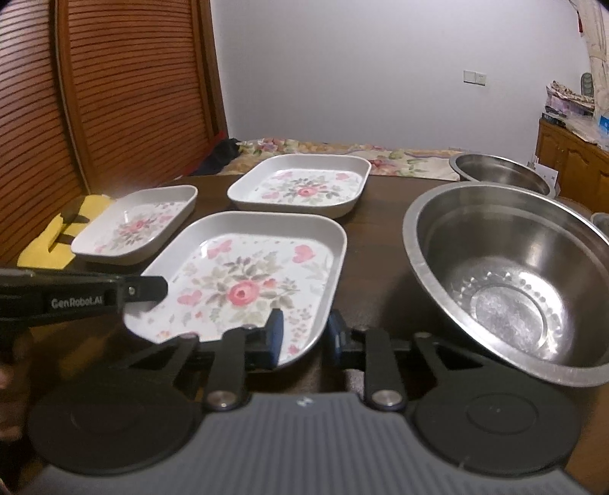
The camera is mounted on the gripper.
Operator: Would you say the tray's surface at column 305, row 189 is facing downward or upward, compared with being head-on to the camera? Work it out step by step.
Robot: Normal (right, down, forward): (-0.09, -0.80, -0.59)
Result: upward
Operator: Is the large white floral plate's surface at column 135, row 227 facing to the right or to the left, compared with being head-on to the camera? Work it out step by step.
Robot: Normal (right, down, forward): (-0.09, -0.80, -0.60)
Result: to the left
